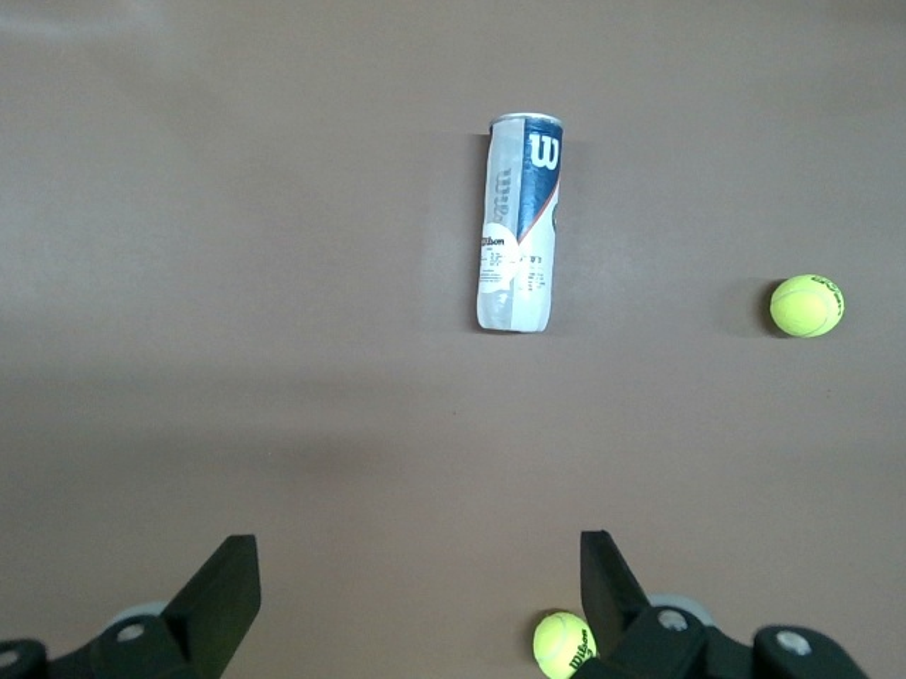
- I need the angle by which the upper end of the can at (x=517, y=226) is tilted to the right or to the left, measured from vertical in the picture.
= 4 degrees right
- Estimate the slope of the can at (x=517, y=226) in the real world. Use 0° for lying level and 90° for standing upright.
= 0 degrees
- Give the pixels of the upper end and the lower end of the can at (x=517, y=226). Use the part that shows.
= (x=525, y=113) and (x=510, y=331)
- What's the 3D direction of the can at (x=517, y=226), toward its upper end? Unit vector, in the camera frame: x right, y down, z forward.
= x=0.06, y=-1.00, z=-0.06
